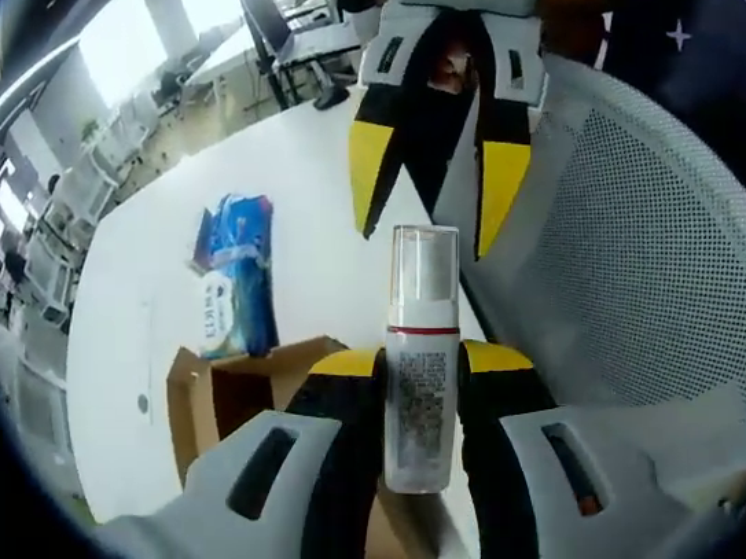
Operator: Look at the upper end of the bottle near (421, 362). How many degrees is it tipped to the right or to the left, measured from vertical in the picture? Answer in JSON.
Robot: {"direction": "right", "degrees": 2}
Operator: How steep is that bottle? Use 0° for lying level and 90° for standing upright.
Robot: 18°
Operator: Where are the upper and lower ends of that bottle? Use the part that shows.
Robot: (424, 226) and (416, 493)
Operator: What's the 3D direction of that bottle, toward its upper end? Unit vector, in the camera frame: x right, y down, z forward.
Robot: (0.06, -0.99, 0.12)
